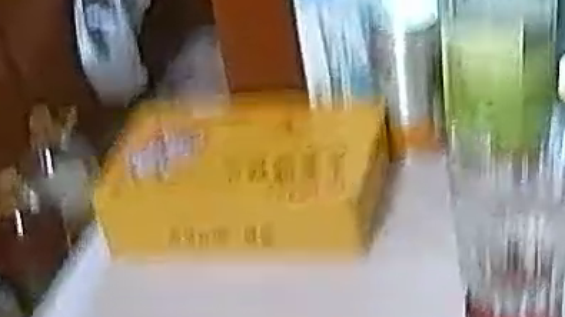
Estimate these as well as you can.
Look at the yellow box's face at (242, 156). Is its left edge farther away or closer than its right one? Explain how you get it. Normal (right, down, forward): x=-0.18, y=-0.79, z=-0.59
Result: Farther away.
